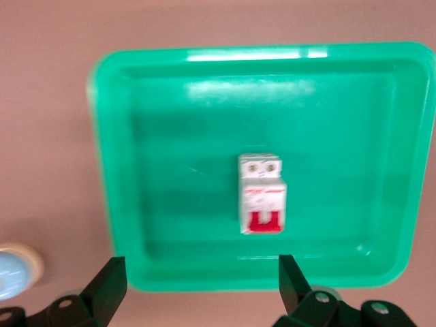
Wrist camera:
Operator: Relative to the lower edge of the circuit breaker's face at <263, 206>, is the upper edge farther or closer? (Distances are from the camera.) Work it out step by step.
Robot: Normal (right, down, forward): (-0.10, 0.14, -0.99)
Result: closer
